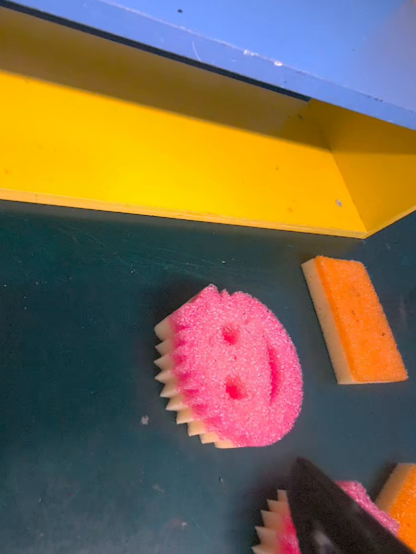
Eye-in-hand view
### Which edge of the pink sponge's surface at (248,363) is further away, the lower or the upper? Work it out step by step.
Normal (right, down, forward): (0.56, -0.40, -0.72)
Result: upper

